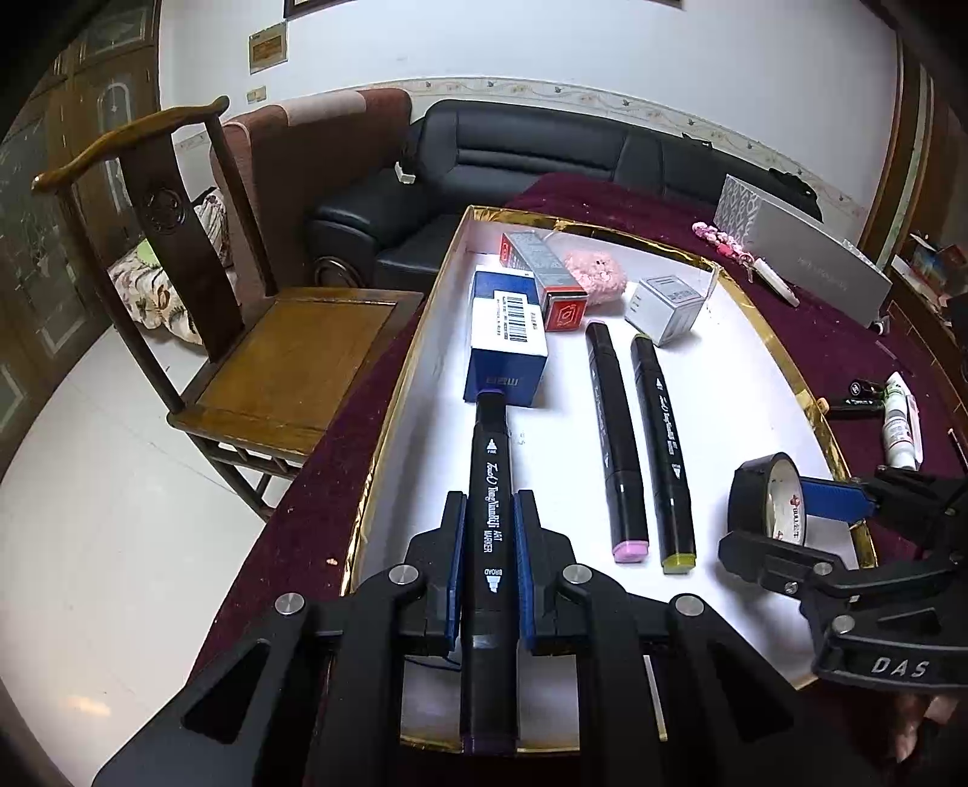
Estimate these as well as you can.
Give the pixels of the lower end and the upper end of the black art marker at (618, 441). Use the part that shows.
(632, 562) and (594, 321)

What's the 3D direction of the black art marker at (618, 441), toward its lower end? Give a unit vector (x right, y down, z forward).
x=-0.09, y=0.72, z=-0.69

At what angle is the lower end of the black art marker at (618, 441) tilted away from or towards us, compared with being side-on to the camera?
40° towards us.

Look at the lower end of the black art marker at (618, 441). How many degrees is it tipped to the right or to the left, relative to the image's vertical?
9° to the right.

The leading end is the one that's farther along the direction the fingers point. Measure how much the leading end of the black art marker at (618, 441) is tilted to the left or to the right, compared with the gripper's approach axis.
6° to the right.

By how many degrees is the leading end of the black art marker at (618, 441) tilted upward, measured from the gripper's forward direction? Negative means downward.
34

